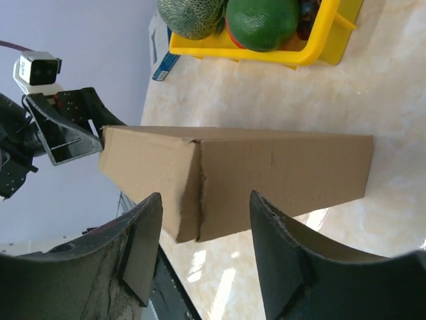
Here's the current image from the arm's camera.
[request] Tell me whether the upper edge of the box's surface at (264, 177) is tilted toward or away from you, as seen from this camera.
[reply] toward me
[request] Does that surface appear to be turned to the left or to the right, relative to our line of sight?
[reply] to the right
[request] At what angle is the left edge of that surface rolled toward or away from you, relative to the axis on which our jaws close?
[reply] toward me by 32°
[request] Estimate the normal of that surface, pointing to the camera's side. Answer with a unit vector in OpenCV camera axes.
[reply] (0.55, 0.12, -0.83)
